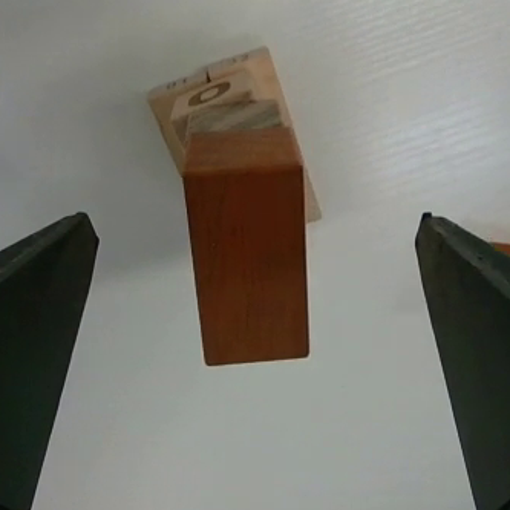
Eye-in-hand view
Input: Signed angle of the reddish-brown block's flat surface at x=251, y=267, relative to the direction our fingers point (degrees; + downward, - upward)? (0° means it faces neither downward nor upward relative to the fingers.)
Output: -28
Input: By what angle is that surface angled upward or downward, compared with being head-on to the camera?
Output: down by 32°
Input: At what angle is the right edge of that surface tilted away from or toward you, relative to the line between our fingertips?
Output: away by 4°
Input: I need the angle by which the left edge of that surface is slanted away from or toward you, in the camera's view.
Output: toward by 3°
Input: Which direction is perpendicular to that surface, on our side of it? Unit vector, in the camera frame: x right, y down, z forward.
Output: [0.04, 0.51, -0.86]
